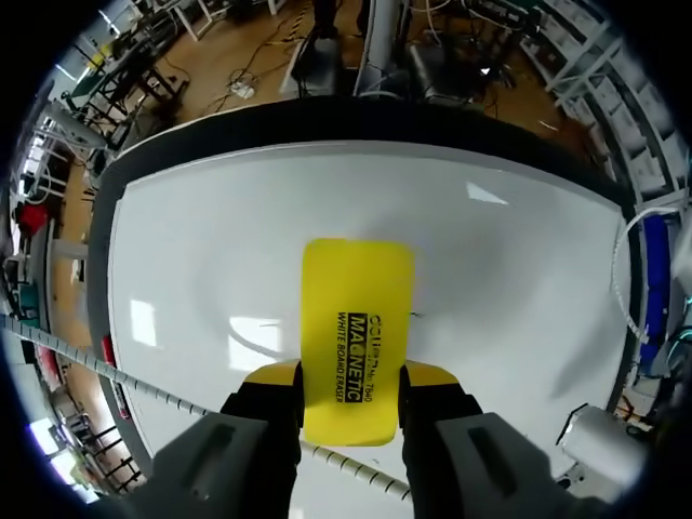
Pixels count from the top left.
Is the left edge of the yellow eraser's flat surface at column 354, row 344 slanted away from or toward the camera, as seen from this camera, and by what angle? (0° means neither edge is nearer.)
4° toward
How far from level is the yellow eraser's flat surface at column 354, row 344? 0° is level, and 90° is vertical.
4°
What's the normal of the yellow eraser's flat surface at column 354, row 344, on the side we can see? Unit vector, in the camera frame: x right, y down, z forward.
x=0.03, y=-0.11, z=-0.99
